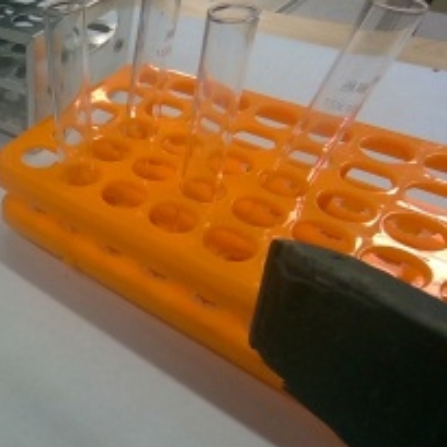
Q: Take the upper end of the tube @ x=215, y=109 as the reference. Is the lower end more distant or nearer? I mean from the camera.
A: more distant
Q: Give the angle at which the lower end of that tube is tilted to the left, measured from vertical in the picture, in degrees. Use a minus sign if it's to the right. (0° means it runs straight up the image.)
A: 12
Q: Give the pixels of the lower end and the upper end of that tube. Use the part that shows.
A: x=196, y=200 and x=237, y=5
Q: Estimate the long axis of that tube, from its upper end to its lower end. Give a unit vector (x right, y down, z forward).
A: (-0.17, 0.70, 0.70)
